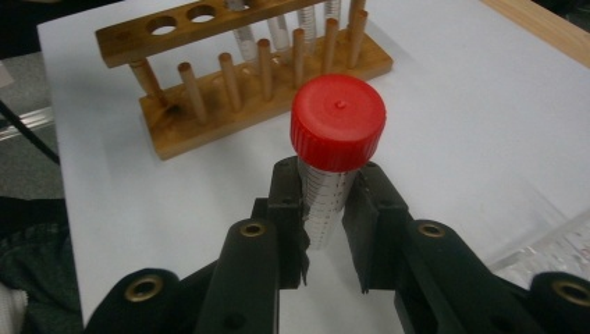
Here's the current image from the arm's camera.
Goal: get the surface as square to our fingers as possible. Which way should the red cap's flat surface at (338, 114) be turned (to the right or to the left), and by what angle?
turn it left by 4°
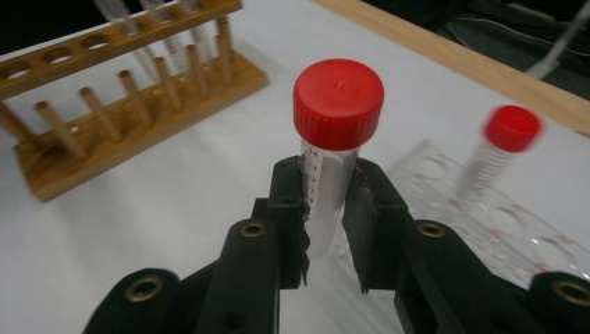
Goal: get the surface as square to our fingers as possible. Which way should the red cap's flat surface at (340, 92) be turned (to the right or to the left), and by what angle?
turn it right by 6°
